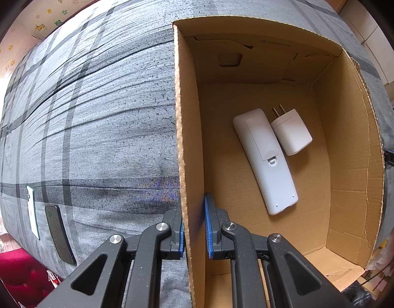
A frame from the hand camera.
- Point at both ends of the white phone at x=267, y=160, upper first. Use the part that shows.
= x=244, y=112 and x=286, y=210
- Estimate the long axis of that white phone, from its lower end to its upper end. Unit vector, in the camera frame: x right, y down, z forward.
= (-0.40, -0.90, 0.15)
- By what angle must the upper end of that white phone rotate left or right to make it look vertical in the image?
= turn it 23° right
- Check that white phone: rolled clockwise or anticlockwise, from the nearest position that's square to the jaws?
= anticlockwise
